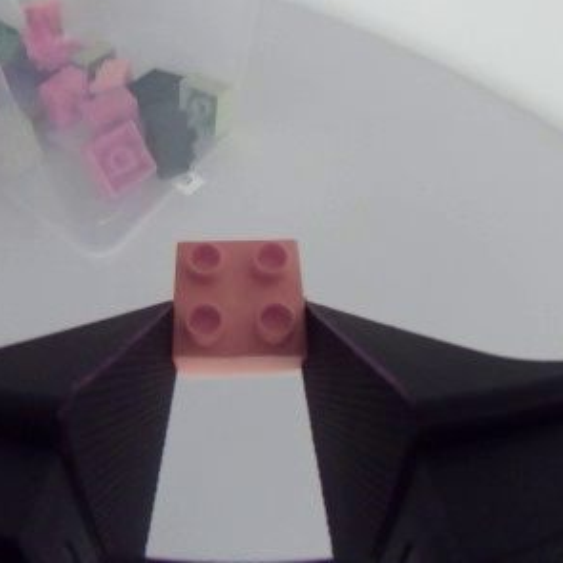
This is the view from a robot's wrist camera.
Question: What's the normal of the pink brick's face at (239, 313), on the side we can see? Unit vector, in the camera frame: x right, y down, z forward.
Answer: (0.06, -0.36, -0.93)

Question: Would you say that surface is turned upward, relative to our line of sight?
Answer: yep

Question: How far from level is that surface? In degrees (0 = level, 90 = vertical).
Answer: 10 degrees

